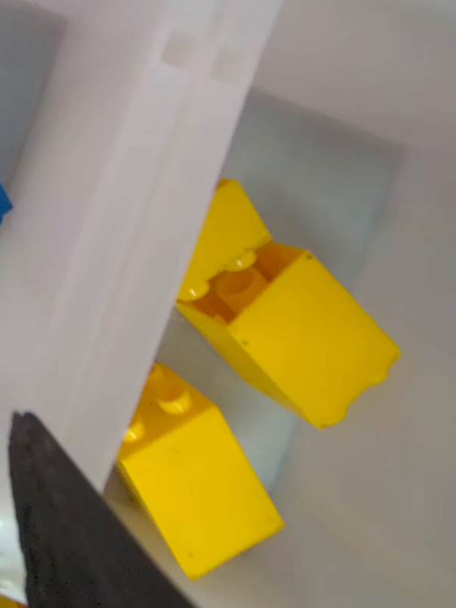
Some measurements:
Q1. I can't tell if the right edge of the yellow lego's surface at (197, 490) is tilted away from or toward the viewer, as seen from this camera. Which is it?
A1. Away from the viewer

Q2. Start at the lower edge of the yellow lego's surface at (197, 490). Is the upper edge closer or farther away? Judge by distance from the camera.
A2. Closer

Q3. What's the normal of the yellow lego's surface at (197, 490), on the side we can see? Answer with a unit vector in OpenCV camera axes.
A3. x=0.52, y=0.21, z=-0.83

